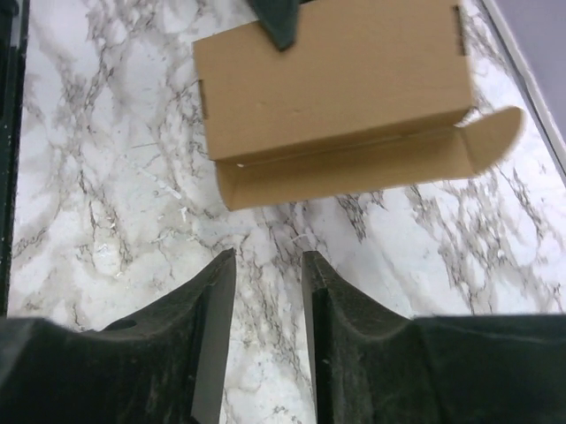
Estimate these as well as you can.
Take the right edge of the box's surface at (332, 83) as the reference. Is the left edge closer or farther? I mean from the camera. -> Farther.
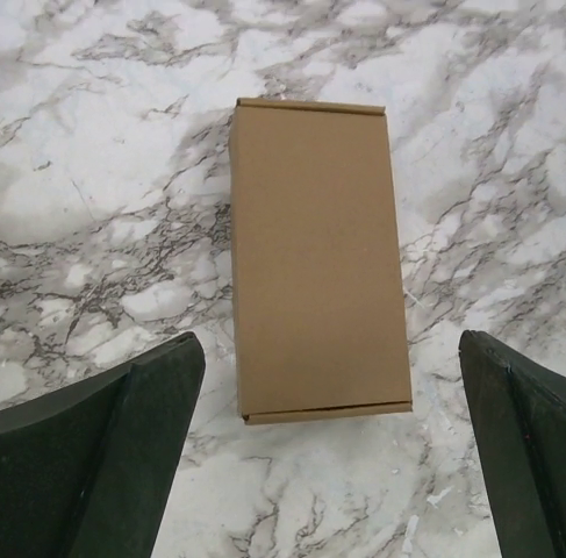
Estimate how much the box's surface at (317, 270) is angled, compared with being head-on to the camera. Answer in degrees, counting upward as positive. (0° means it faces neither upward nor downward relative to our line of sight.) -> 13
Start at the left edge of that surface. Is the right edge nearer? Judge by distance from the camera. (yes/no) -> No.
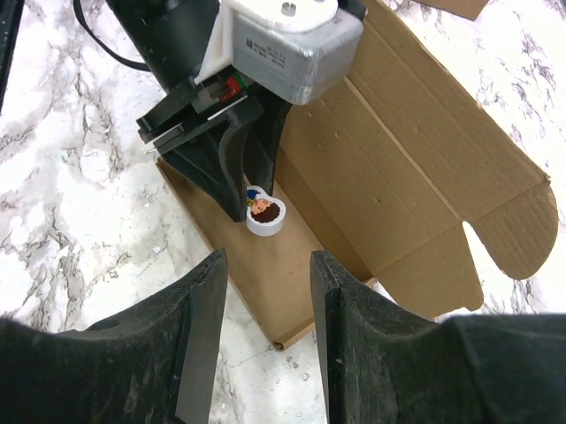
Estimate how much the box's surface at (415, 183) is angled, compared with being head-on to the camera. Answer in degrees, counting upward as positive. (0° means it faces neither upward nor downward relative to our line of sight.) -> -20
